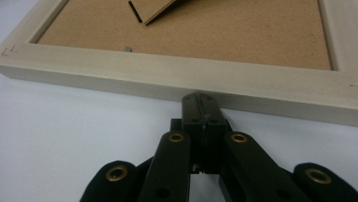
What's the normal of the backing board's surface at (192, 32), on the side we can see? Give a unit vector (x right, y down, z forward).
x=-0.09, y=-0.46, z=-0.88
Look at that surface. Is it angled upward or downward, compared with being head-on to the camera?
Upward.
